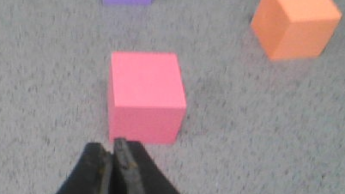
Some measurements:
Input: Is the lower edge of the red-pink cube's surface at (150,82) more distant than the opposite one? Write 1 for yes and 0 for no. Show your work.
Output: Normal (right, down, forward): [0.19, -0.61, -0.77]
Result: 0
